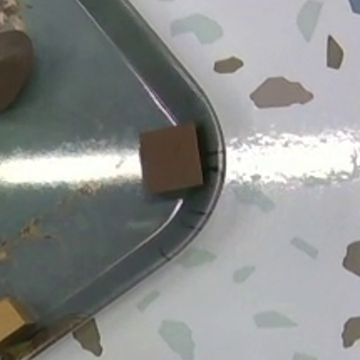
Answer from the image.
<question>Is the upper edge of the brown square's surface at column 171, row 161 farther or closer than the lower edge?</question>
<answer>Farther</answer>
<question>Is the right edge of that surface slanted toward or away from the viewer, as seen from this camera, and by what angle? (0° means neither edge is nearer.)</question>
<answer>Toward by 5 degrees</answer>
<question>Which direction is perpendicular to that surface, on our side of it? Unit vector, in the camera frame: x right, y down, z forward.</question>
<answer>x=-0.06, y=-0.15, z=-0.99</answer>
